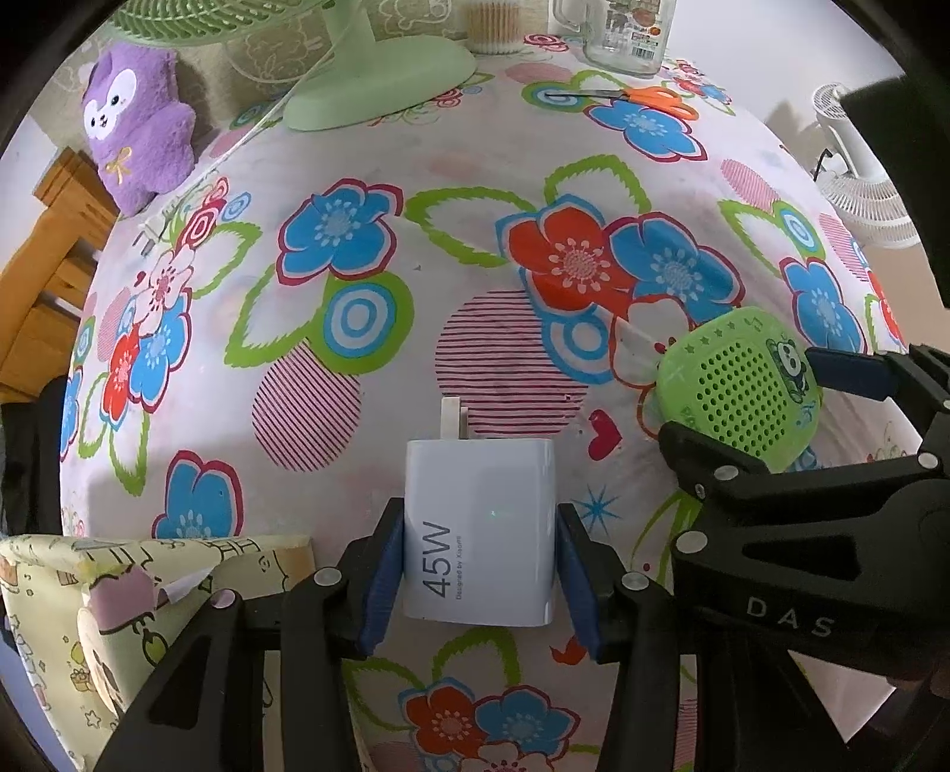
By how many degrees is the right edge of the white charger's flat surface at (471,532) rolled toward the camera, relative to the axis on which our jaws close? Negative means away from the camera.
12
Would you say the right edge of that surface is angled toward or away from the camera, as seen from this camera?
toward the camera
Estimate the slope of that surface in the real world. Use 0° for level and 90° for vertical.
7°
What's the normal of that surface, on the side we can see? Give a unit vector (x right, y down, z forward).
x=-0.19, y=-0.33, z=-0.92
